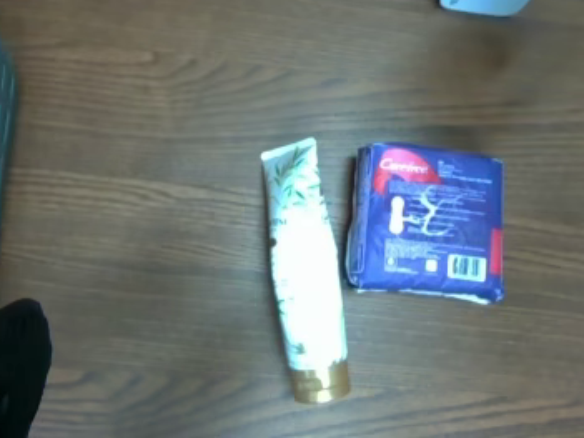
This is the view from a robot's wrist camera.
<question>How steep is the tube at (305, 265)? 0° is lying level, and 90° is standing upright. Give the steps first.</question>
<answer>Ends: upper (289, 141); lower (323, 402)
Axis, lower to upper (right, down, forward): (-0.13, -0.99, 0.01)
Up: (0.09, -0.08, -0.99)
Result: 4°.</answer>
